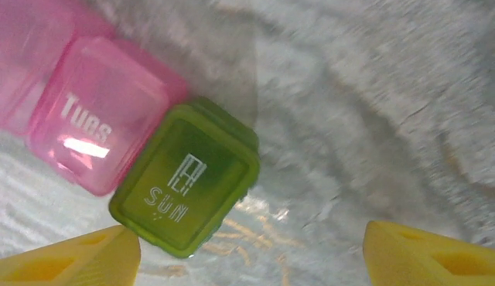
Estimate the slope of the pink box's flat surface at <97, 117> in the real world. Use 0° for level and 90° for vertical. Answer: 4 degrees
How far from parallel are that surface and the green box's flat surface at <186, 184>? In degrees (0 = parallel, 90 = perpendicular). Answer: 1 degree
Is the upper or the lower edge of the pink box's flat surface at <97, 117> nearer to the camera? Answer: the upper edge
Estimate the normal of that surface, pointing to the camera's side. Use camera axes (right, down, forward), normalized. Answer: x=-0.03, y=0.35, z=-0.94
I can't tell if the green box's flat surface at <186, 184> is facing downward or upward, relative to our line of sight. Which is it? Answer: downward
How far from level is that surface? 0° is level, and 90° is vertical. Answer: 3 degrees
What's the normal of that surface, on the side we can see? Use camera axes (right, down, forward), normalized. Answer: x=-0.05, y=0.34, z=-0.94
